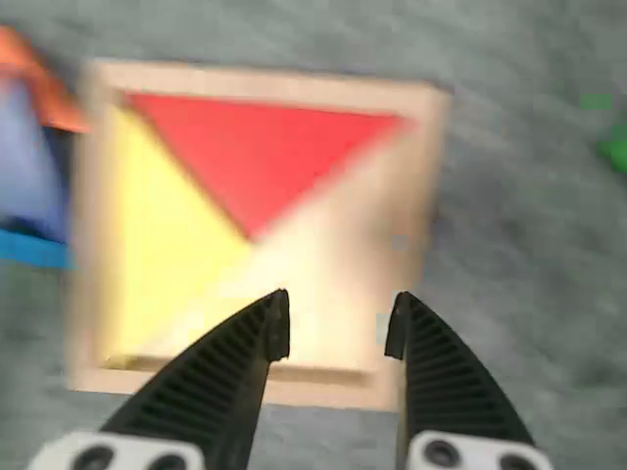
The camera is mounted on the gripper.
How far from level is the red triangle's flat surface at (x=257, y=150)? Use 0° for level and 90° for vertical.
1°
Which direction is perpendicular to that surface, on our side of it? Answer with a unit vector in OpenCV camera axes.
(-0.01, 0.18, -0.98)
